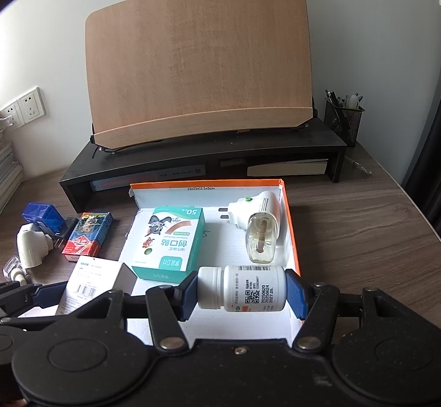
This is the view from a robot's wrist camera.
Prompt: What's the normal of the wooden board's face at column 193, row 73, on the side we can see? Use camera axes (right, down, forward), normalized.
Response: (0.03, 0.44, -0.90)

